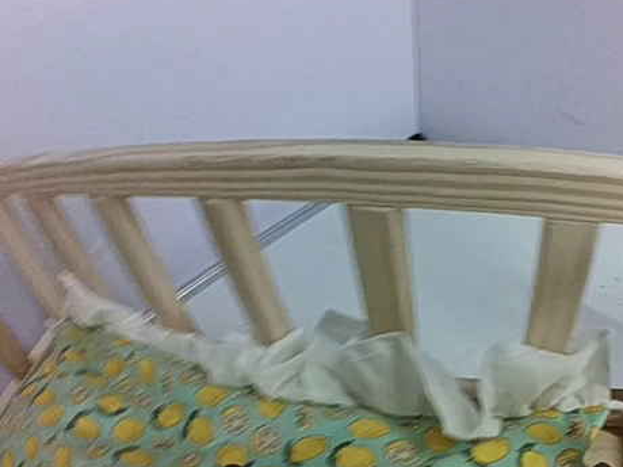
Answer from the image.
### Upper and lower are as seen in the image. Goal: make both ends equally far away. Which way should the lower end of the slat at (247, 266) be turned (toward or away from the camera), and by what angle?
turn it toward the camera by 36 degrees

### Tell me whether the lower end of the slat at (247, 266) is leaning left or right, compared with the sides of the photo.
right

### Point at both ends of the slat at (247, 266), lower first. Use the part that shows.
(279, 338) and (218, 192)

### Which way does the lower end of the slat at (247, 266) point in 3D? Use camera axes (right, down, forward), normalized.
[0.24, 0.80, 0.56]

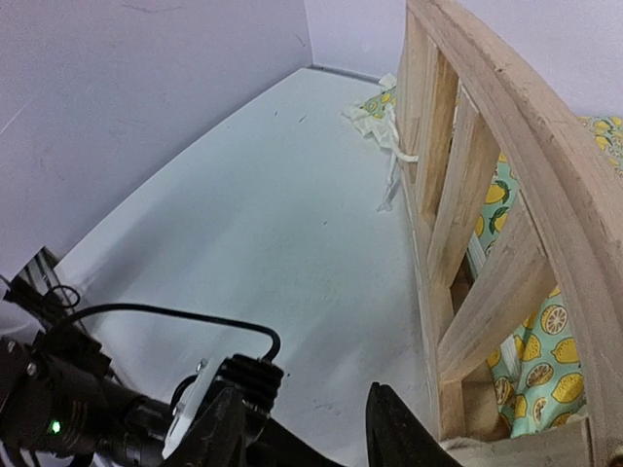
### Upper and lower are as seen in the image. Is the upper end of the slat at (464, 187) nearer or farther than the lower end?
nearer

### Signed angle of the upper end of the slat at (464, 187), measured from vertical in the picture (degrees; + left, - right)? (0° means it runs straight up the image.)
-13

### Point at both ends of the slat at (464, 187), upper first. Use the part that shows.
(482, 91) and (437, 282)

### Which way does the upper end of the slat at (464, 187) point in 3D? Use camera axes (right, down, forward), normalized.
[-0.15, -0.62, -0.77]

